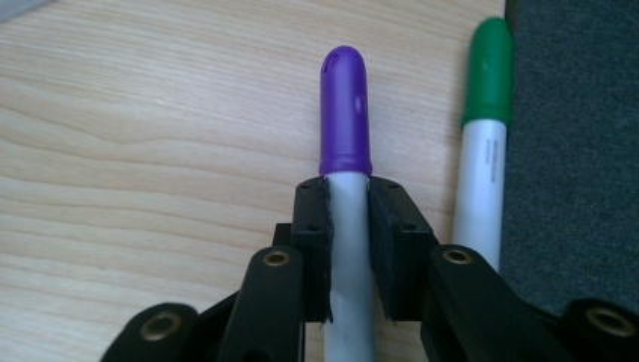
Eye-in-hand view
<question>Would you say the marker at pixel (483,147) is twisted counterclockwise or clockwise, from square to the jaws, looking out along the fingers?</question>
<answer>Clockwise</answer>
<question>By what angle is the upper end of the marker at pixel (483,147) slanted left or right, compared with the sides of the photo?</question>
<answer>Right by 5 degrees</answer>
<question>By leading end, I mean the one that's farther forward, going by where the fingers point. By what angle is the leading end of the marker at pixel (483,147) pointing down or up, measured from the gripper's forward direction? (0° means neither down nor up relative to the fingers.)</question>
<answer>Up by 57 degrees</answer>
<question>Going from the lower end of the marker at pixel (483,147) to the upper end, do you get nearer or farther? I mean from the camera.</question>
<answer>Farther</answer>
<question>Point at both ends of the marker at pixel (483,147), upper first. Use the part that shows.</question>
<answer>(494,18) and (472,266)</answer>
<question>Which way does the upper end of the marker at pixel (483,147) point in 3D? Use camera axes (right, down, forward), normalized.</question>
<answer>x=0.21, y=-0.95, z=0.25</answer>
